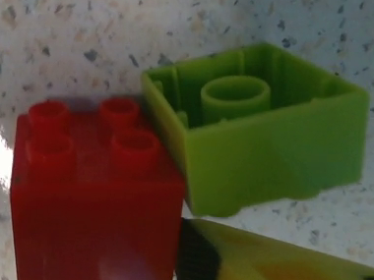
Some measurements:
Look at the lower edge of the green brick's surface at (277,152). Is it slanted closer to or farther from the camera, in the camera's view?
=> farther from the camera
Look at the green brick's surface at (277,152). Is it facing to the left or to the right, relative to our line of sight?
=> to the right
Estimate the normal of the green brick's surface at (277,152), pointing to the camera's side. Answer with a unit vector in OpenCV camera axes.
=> x=0.29, y=0.45, z=-0.84
